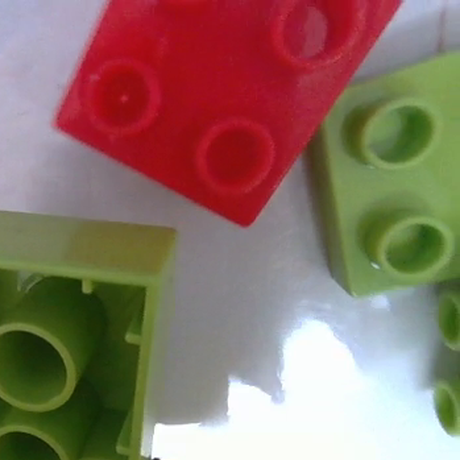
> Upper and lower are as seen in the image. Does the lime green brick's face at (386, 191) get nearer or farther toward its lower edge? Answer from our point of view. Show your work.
Normal (right, down, forward): (0.09, 0.25, -0.96)
Result: Farther
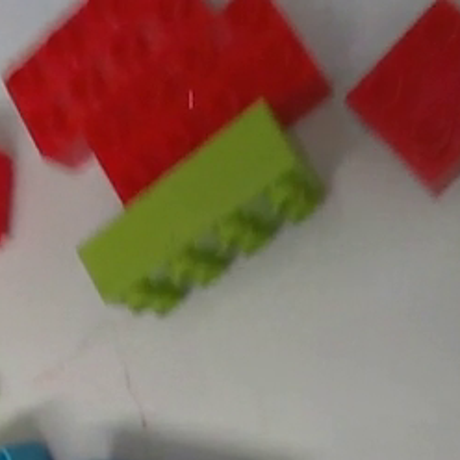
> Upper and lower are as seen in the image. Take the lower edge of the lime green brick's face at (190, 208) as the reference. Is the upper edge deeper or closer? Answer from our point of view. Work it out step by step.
Normal (right, down, forward): (-0.32, -0.15, -0.93)
Result: Deeper
